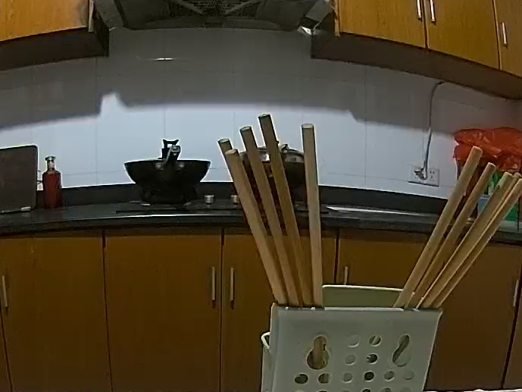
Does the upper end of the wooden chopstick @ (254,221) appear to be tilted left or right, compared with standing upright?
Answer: left
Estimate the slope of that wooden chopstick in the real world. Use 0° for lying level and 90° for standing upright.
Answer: 61°
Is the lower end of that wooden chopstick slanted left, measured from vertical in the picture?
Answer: nope
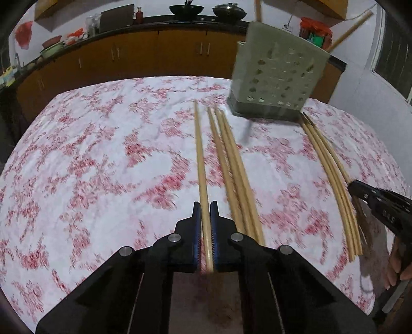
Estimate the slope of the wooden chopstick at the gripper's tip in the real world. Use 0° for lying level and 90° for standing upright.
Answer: 1°
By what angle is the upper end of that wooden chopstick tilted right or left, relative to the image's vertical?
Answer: 5° left
